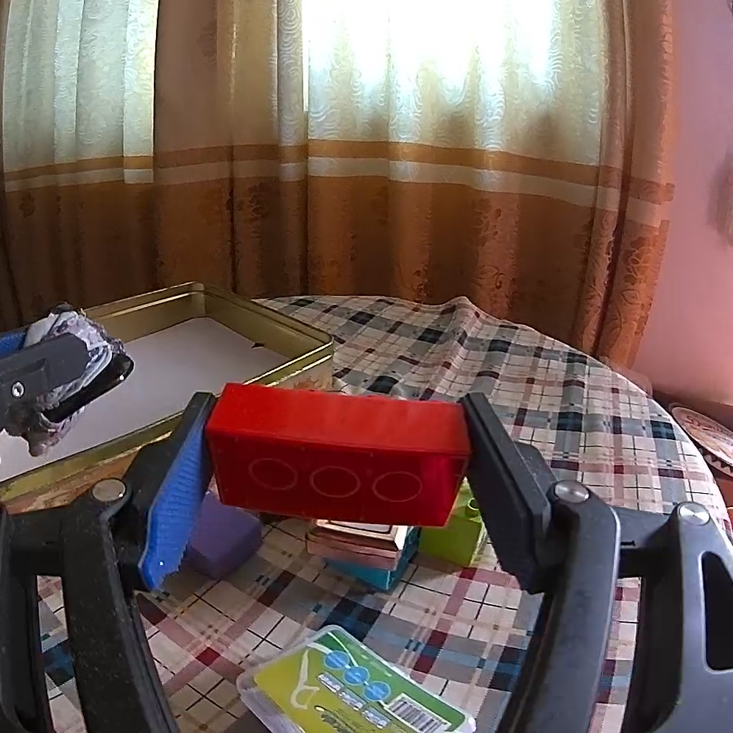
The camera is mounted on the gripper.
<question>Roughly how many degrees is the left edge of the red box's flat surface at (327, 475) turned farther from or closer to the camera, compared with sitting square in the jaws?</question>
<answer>8 deg farther.</answer>
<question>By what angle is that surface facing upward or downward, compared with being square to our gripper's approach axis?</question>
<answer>4 deg down.</answer>
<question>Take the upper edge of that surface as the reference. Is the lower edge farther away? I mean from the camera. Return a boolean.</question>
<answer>True</answer>
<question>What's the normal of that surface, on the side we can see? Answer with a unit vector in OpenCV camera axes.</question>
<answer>[-0.07, 0.48, -0.87]</answer>
